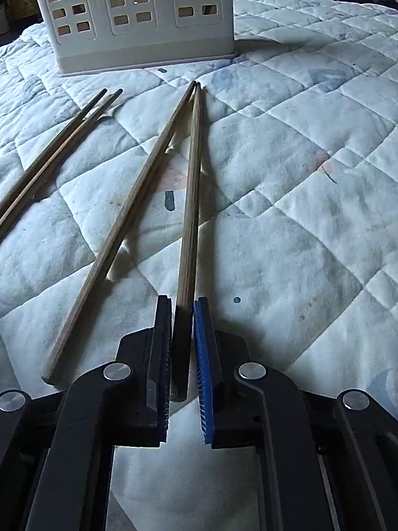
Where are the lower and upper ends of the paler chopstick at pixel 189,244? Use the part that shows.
176,401 and 199,87
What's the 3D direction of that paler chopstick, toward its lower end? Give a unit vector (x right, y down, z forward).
x=-0.04, y=0.81, z=-0.58
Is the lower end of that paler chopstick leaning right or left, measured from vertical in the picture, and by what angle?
4° left
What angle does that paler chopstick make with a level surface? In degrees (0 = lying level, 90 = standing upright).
2°
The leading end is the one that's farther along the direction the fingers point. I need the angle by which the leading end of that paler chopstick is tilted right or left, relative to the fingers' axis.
5° right
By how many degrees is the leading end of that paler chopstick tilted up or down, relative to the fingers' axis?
32° up
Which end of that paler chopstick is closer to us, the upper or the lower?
the lower end
